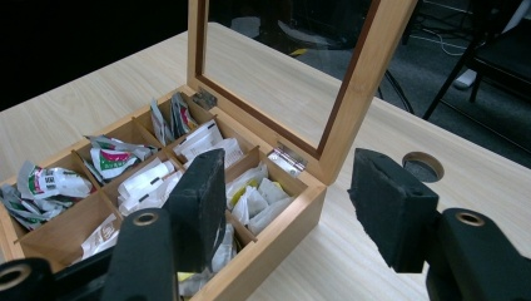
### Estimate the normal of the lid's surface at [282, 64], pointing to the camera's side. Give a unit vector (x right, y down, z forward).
x=-0.70, y=0.33, z=-0.64

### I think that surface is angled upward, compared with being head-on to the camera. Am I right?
Nope

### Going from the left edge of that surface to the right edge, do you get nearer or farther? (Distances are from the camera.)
Nearer

